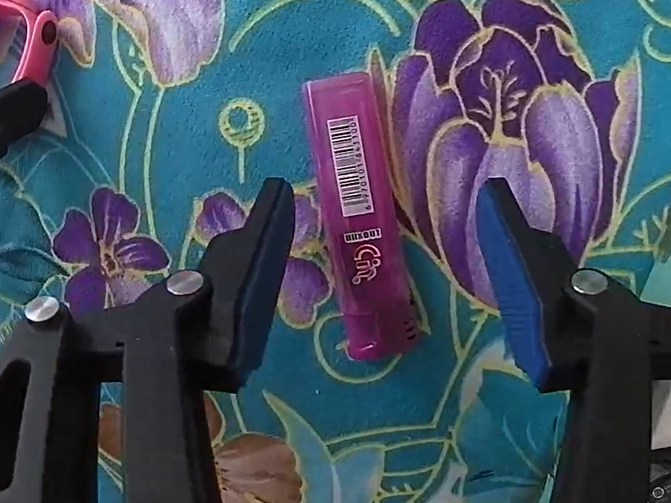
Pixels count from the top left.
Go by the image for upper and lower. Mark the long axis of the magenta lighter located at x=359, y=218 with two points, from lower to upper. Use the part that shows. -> x=385, y=359 and x=336, y=75
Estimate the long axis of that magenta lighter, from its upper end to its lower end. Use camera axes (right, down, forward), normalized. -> x=0.17, y=0.97, z=0.16
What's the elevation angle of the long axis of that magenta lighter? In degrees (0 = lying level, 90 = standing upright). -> 3 degrees
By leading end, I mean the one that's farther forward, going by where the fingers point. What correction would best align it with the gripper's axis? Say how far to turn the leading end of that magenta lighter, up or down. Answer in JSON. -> {"turn": "down", "degrees": 63}
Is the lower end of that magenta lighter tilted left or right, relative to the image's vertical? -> right
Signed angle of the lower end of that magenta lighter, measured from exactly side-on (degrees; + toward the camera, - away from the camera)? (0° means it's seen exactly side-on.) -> -6
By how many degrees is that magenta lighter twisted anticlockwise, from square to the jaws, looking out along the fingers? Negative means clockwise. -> 11
